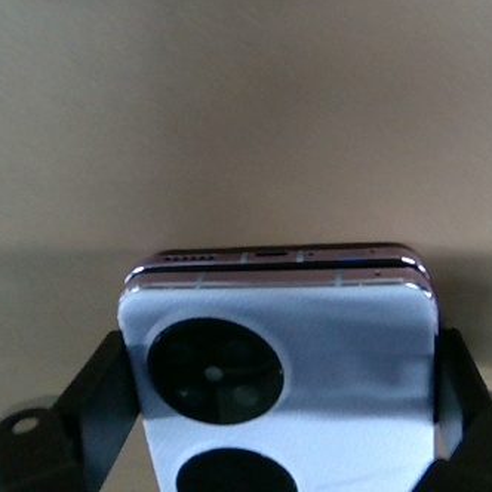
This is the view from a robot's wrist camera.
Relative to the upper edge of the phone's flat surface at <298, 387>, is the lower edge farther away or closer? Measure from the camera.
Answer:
farther away
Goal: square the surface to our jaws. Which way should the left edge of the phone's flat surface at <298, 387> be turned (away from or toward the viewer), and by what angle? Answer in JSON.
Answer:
{"turn": "toward", "degrees": 1}
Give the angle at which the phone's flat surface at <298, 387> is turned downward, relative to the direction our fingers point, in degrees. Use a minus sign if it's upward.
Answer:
12
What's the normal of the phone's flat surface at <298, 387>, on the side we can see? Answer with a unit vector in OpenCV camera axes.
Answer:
[-0.12, 0.48, -0.87]
